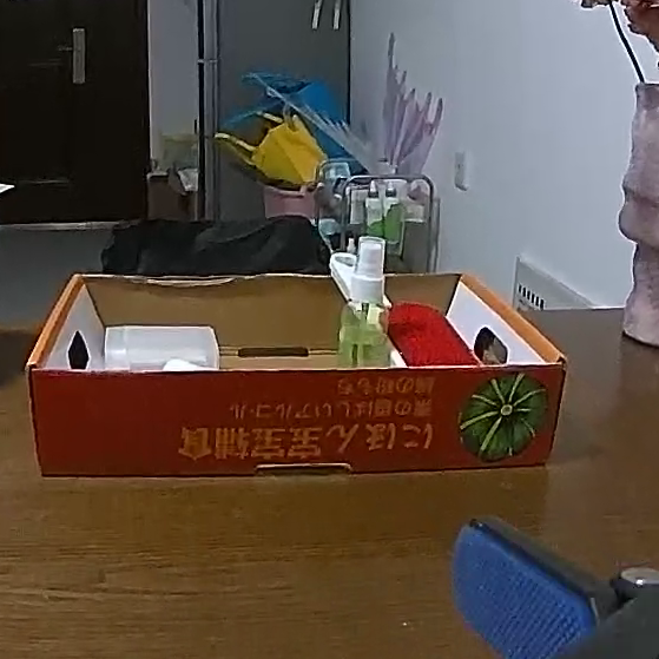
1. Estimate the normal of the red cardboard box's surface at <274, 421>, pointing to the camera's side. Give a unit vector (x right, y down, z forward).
[0.15, 0.35, -0.93]
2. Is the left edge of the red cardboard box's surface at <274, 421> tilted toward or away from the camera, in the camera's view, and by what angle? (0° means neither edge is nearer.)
6° toward
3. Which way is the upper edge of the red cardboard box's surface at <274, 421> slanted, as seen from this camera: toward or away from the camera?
toward
